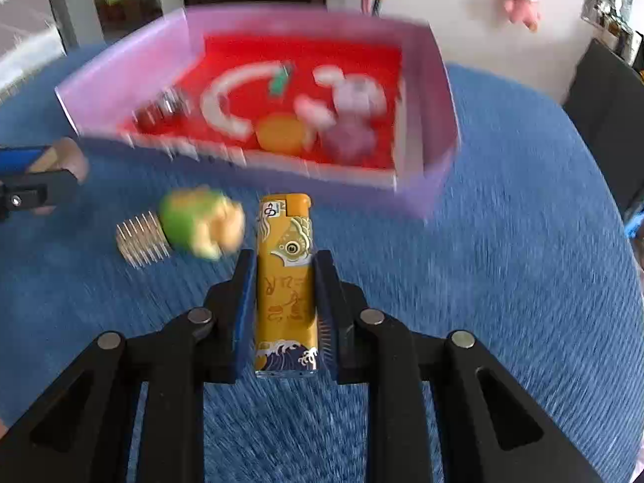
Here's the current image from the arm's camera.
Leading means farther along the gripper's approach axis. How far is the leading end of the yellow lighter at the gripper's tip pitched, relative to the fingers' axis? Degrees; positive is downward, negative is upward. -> -37
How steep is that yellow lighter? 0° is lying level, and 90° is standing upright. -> 5 degrees.
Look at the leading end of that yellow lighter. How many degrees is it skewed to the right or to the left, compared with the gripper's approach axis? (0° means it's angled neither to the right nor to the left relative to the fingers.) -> To the left by 3 degrees.
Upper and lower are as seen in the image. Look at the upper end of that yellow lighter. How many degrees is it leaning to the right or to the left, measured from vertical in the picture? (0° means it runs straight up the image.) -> To the left by 2 degrees.
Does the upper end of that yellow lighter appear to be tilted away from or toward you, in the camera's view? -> Away from me.
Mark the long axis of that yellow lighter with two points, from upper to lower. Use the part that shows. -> (282, 194) and (289, 376)
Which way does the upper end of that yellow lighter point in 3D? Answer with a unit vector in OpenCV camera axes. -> [-0.10, -0.89, 0.45]
